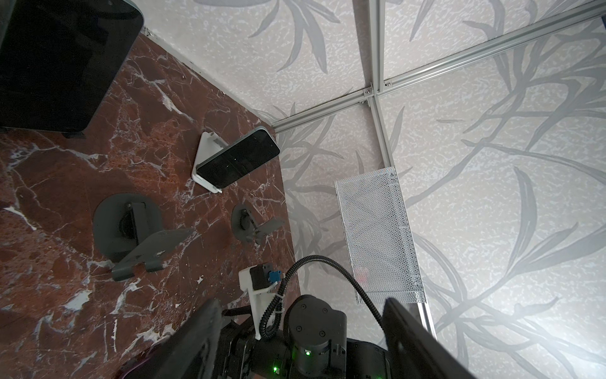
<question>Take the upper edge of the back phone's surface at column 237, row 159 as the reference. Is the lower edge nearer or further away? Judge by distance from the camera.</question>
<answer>Further away</answer>
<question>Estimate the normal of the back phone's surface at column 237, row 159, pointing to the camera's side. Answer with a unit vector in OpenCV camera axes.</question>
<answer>x=0.31, y=0.76, z=-0.57</answer>
